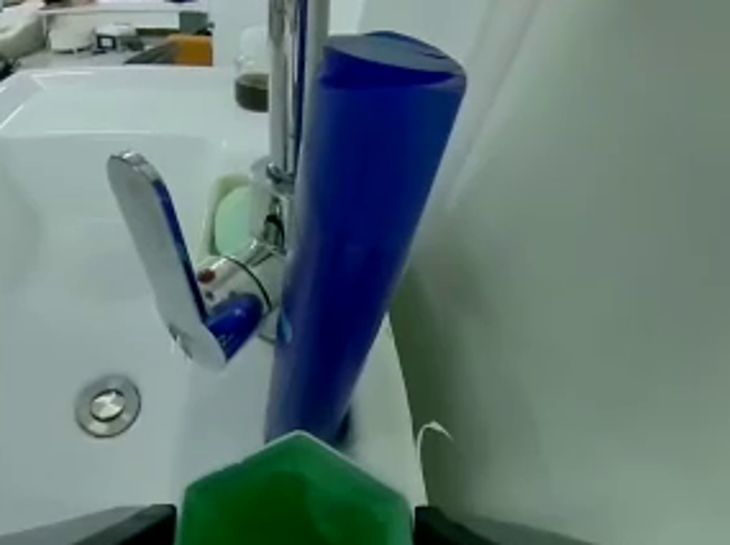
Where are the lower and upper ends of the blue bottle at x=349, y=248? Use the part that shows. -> x=295, y=446 and x=400, y=35
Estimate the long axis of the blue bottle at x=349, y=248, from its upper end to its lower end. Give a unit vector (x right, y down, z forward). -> (-0.24, 0.76, 0.60)
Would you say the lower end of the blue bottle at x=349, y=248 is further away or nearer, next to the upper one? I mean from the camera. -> Further away.
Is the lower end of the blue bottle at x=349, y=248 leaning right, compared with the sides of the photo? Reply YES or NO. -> NO
